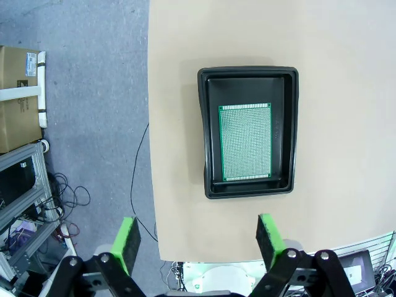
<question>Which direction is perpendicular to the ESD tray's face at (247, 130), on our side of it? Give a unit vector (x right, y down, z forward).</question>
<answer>[-0.01, 0.30, -0.95]</answer>
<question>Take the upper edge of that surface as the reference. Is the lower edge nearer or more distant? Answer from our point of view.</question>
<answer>more distant</answer>
